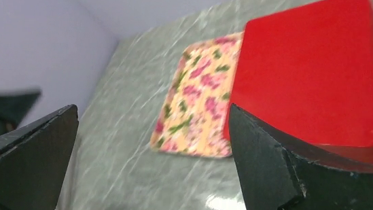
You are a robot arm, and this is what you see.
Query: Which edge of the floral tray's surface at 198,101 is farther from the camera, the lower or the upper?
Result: The upper edge.
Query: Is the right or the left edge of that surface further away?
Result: The left edge.
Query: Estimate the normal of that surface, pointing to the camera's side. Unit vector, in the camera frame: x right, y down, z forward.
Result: x=-0.58, y=-0.49, z=-0.65
